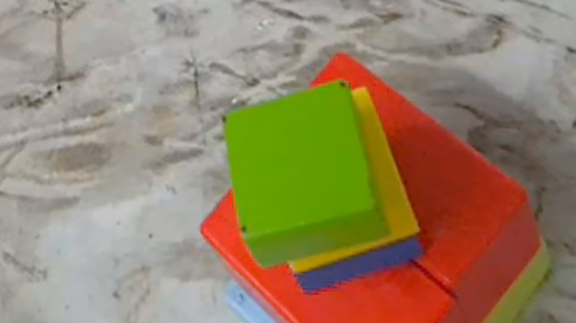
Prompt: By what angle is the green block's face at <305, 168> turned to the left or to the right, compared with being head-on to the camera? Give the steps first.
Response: Normal (right, down, forward): x=-0.26, y=-0.45, z=-0.85
Result: 16 degrees left.

